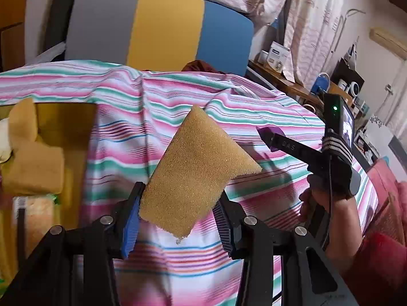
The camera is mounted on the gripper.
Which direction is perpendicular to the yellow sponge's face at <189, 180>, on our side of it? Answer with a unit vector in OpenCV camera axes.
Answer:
(0.17, -0.14, -0.98)
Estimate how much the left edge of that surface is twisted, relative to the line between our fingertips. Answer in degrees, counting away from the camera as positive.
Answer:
0
